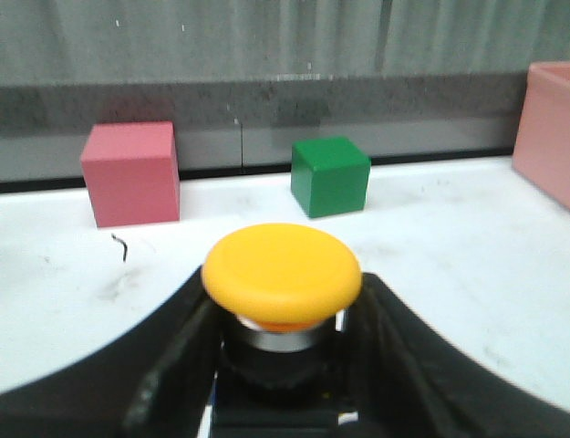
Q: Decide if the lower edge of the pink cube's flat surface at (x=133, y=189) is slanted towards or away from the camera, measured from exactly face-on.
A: away
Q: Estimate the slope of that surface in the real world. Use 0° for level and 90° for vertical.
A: 87°
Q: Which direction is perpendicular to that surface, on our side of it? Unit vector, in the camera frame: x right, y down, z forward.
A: x=0.19, y=0.60, z=-0.77
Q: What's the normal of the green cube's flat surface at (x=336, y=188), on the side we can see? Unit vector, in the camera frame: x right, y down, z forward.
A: x=0.28, y=0.58, z=-0.76
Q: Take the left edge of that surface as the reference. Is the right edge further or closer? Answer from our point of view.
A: further
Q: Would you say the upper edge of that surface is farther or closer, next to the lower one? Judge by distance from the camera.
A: closer
